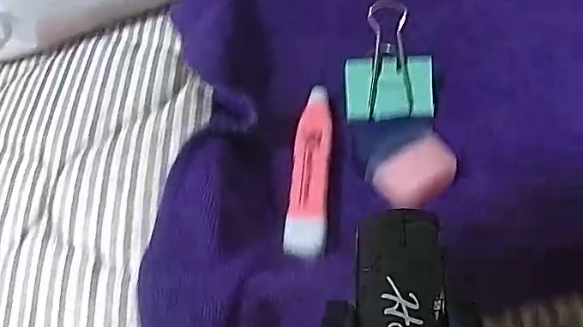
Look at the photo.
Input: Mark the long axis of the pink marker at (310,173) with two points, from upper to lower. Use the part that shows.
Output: (320,87) and (302,258)
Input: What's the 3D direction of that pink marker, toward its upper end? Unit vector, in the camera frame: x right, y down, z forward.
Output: [0.11, -0.77, 0.62]
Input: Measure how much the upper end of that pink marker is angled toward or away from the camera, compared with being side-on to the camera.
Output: away by 39 degrees
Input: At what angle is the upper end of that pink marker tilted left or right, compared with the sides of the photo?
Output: right by 6 degrees
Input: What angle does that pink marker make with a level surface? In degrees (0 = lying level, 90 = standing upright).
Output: 2 degrees
